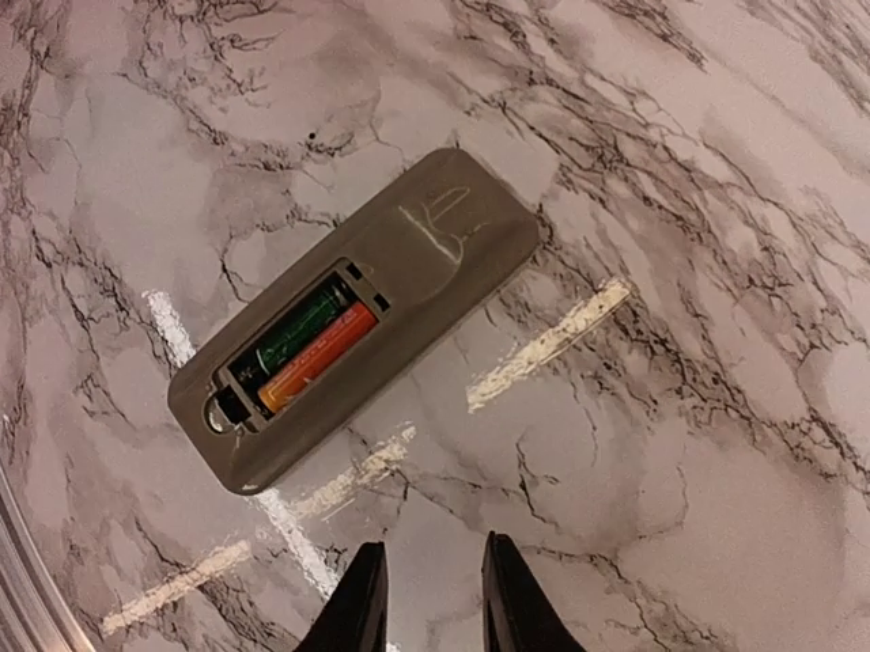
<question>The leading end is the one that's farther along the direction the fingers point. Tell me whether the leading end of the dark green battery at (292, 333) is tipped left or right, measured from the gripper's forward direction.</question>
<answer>Right.</answer>
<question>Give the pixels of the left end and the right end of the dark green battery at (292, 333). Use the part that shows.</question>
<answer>(239, 382) and (346, 285)</answer>
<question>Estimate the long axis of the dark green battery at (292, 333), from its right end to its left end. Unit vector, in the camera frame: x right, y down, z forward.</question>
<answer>[-0.74, 0.66, -0.10]</answer>
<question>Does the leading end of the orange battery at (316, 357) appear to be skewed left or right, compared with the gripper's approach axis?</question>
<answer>Right.</answer>
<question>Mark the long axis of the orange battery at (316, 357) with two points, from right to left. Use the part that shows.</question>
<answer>(369, 310) and (264, 404)</answer>
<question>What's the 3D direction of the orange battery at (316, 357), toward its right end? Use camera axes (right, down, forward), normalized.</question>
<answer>[0.74, -0.66, 0.10]</answer>
